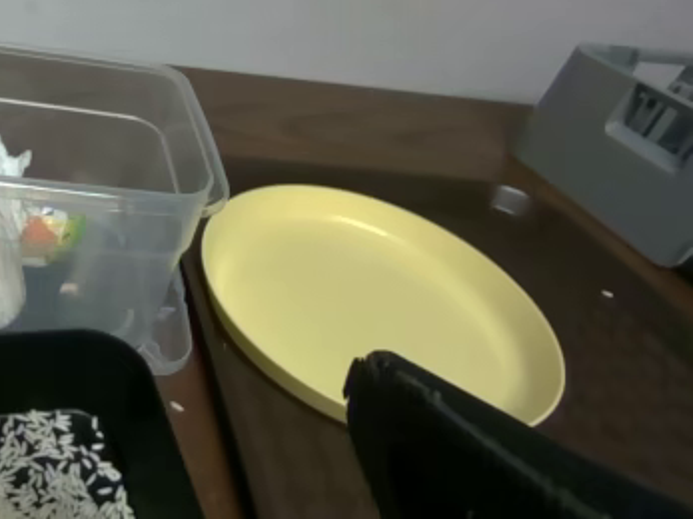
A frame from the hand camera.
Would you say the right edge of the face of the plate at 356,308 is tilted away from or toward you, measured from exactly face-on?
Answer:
Away.
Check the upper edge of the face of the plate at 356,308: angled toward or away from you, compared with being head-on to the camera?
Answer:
Away.
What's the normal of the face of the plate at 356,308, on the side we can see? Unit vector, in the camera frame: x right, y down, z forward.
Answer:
[0.36, -0.75, -0.55]
